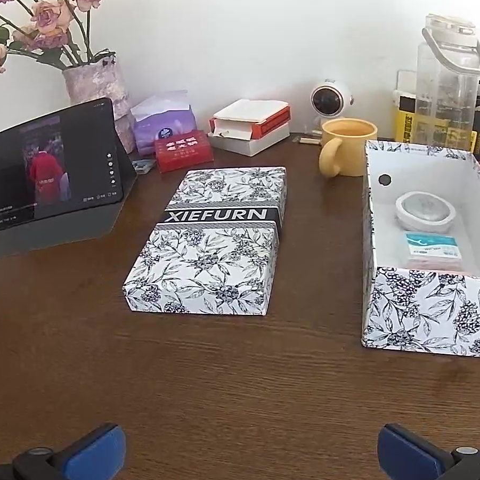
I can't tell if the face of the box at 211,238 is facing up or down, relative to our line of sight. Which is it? Up
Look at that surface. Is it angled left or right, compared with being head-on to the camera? Left
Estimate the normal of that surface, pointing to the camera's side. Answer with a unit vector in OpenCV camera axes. (-0.13, -0.80, -0.58)
